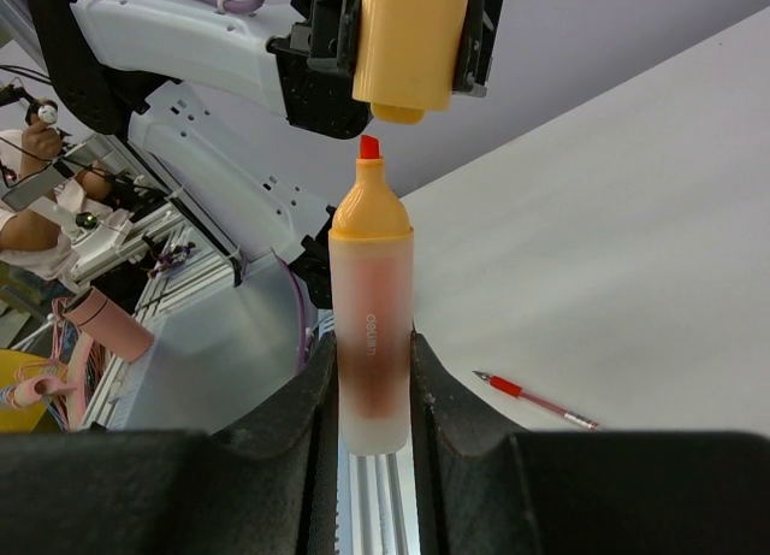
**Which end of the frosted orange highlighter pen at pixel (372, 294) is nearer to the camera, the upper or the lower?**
Upper

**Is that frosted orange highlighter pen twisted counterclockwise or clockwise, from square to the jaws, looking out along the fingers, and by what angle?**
0°

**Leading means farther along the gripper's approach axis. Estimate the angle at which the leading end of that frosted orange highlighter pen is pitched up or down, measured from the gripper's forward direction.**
Up by 59°

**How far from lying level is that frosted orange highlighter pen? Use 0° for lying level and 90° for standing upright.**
55°

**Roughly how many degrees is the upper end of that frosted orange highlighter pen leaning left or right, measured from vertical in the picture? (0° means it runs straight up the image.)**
Left by 1°

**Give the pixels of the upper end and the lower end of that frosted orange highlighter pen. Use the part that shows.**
(369, 136) and (375, 454)

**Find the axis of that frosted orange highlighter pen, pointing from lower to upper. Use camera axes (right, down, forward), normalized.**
(-0.01, -0.95, -0.32)

